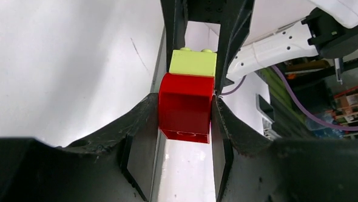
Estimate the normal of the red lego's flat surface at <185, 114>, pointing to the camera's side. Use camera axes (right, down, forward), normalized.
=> (-0.16, 0.30, -0.94)
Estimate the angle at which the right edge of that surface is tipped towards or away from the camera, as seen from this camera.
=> Towards by 8°.
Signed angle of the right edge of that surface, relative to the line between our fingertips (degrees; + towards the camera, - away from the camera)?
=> 6
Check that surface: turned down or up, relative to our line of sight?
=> Down.
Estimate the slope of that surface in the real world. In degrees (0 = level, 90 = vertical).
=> 65°.
